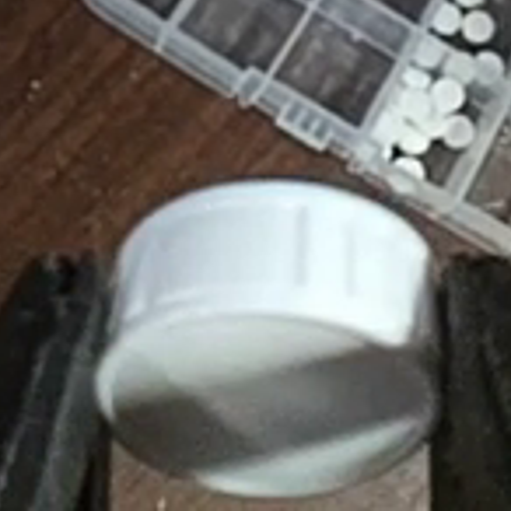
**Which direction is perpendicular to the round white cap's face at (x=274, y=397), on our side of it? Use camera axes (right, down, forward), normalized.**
[-0.05, 0.72, -0.69]

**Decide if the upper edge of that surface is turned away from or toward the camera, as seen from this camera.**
Toward the camera

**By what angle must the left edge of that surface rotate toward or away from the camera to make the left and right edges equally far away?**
Turn it 3 deg toward the camera

